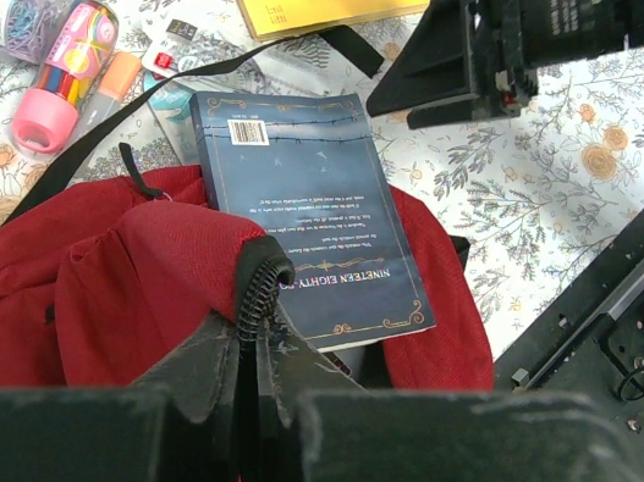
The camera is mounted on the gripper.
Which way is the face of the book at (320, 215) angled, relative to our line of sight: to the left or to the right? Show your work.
Normal (right, down, forward): x=0.41, y=-0.38, z=-0.83
Result: To the right.

